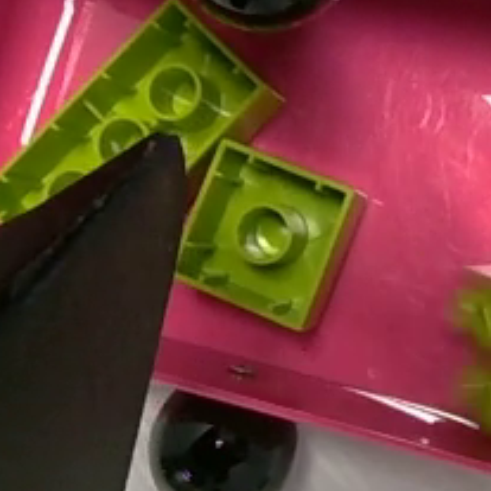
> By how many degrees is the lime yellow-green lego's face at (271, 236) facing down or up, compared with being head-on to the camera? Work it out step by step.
Normal (right, down, forward): [-0.12, -0.09, -0.99]
Result: 5° up.
